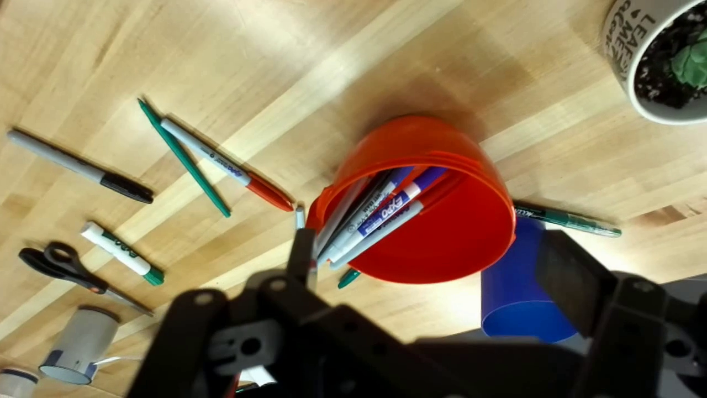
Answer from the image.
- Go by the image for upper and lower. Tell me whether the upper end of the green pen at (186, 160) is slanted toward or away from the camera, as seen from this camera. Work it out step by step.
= Ends: upper (137, 99); lower (229, 216)
Axis, lower to upper (right, down, forward): x=-0.30, y=-0.68, z=-0.67
Result: Toward the camera
